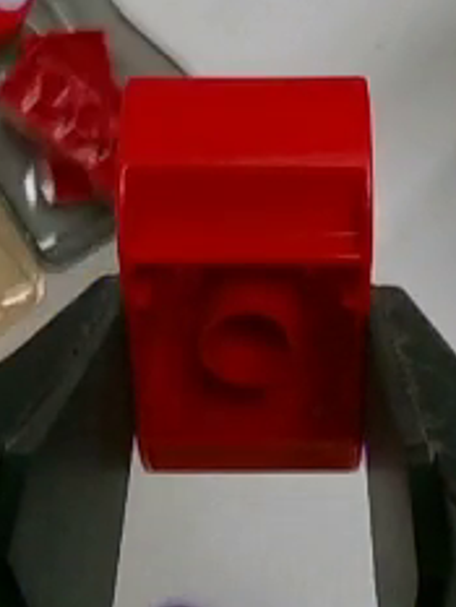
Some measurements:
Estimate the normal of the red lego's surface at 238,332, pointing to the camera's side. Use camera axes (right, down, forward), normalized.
x=-0.03, y=0.47, z=-0.88
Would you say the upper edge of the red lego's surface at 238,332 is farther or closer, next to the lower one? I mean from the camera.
closer
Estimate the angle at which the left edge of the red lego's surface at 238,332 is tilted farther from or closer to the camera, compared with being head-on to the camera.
2° farther
